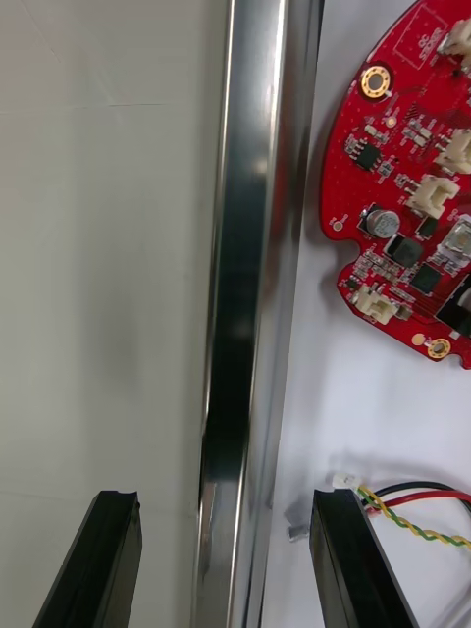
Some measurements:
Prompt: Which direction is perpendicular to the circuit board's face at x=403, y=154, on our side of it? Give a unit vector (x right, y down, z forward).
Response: [0.02, 0.35, -0.94]

